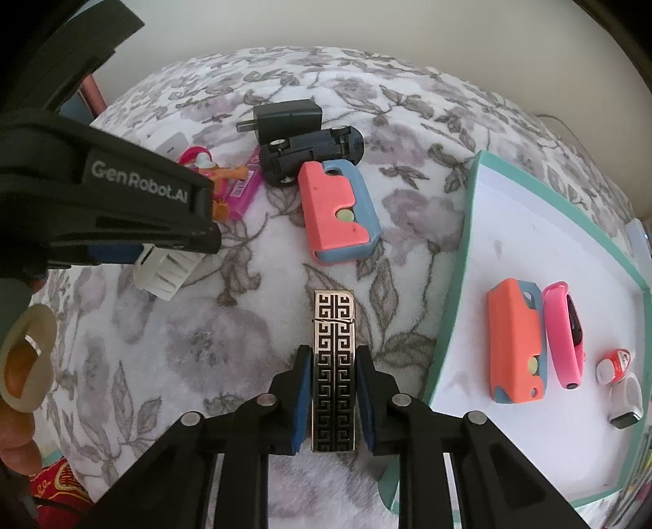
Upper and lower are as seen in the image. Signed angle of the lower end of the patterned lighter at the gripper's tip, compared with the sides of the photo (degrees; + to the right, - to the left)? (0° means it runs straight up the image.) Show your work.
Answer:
Ends: lower (331, 452); upper (336, 290)
Result: -2
